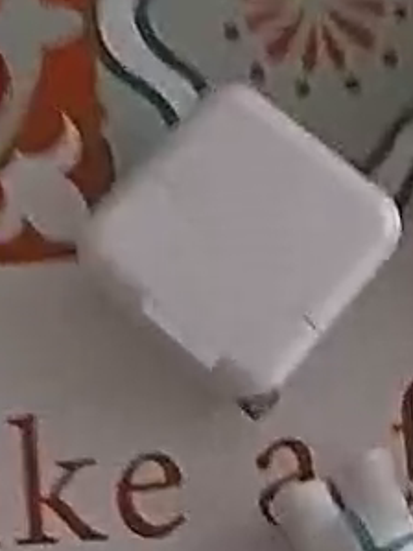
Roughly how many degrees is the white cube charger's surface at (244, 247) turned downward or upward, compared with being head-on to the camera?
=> 11 degrees upward.
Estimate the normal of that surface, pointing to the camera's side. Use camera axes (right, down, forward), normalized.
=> (0.04, -0.17, -0.98)
